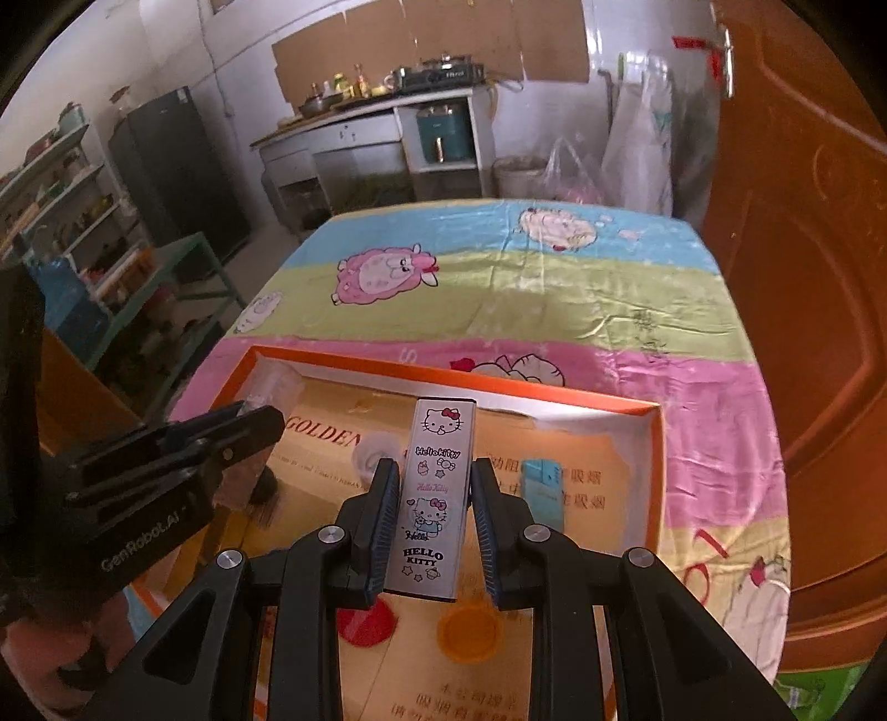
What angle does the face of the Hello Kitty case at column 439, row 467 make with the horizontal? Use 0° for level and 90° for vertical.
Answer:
7 degrees
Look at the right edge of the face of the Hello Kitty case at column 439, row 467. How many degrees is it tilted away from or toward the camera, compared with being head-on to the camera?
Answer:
4 degrees toward
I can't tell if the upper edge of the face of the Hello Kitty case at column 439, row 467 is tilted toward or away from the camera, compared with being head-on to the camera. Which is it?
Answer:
Away
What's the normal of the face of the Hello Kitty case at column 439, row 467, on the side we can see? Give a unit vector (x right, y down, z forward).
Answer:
[-0.05, -0.65, -0.76]
